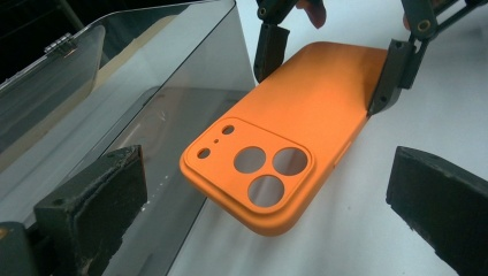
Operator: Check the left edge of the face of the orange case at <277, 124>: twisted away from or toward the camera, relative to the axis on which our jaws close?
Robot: Away.
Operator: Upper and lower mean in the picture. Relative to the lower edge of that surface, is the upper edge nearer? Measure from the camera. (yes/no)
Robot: No.
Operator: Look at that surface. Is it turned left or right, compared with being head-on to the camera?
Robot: Left.
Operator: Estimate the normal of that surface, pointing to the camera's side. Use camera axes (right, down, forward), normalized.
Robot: [-0.23, -0.65, -0.73]
